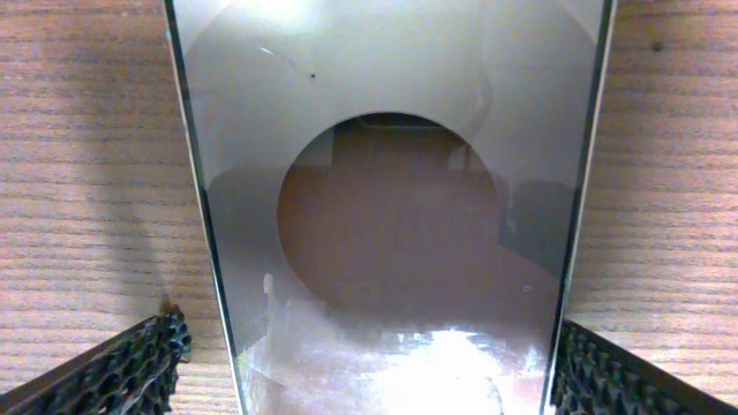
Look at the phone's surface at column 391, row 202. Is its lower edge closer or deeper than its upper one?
deeper

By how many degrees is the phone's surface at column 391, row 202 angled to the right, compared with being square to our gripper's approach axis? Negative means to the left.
0

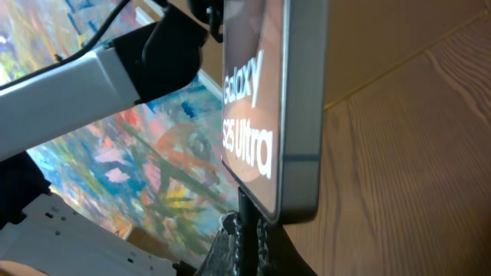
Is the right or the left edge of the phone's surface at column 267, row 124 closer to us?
right

